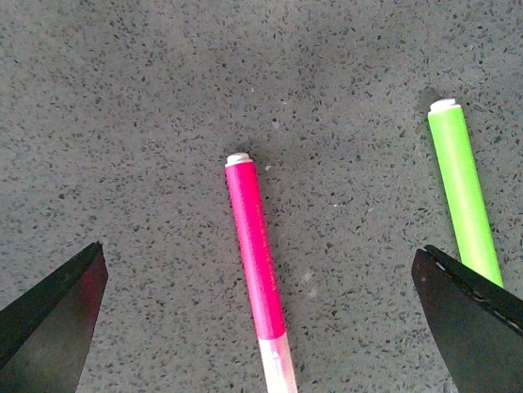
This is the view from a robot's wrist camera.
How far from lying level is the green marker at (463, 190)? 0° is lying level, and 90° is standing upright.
3 deg

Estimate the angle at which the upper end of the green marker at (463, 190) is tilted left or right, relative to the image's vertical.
Left by 13 deg

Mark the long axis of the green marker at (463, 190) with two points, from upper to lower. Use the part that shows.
(442, 99) and (485, 287)

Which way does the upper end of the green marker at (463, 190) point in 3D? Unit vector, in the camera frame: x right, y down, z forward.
[-0.20, -0.98, -0.04]

